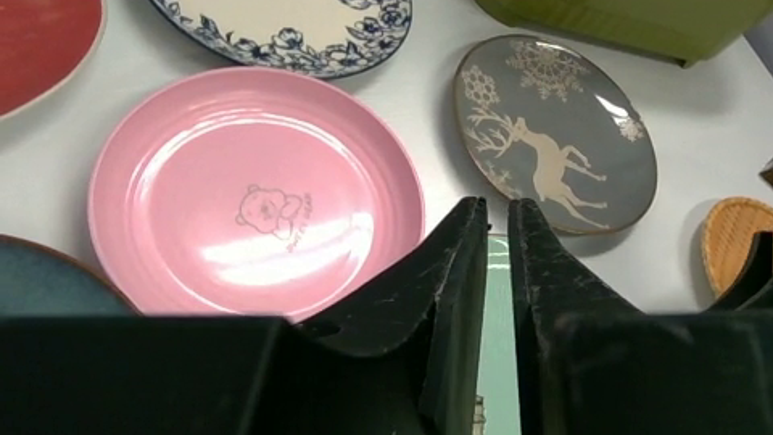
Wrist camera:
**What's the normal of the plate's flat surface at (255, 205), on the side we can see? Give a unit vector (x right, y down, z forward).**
[0.34, -0.44, -0.83]

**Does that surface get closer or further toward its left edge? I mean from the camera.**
Closer.

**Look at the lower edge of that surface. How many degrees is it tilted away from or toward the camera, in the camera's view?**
Toward the camera by 28 degrees.

